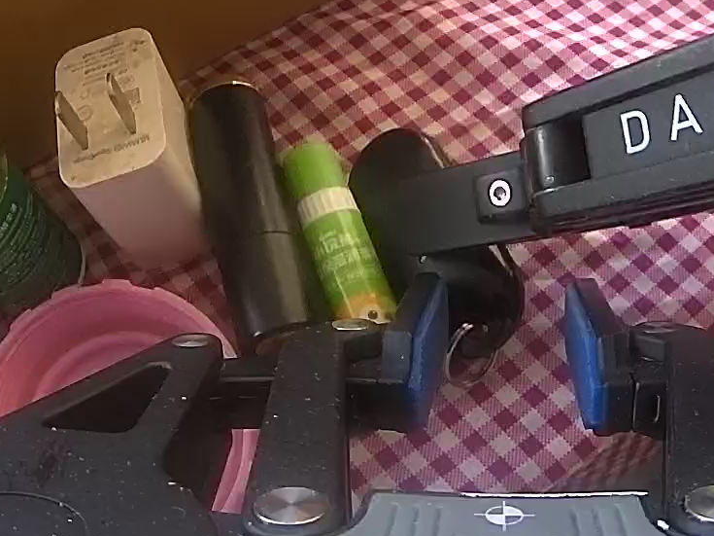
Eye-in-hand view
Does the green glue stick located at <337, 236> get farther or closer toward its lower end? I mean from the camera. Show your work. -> Ends: lower <372, 328>; upper <303, 143>
Axis, upper to lower (right, down, forward): [0.32, 0.85, -0.42]
Result: Closer
